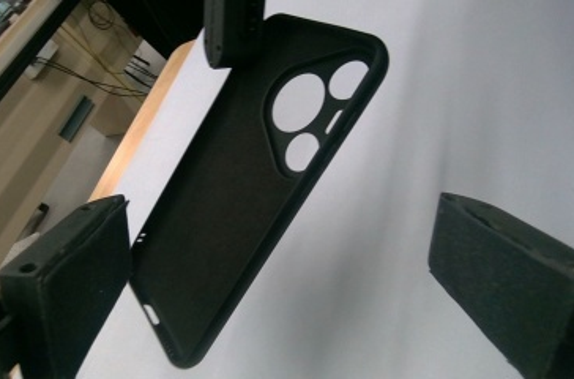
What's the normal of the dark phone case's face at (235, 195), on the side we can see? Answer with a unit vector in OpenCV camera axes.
x=-0.52, y=-0.30, z=-0.80
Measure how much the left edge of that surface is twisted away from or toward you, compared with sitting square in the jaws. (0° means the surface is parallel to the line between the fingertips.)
38° away
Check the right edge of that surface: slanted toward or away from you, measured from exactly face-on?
Toward
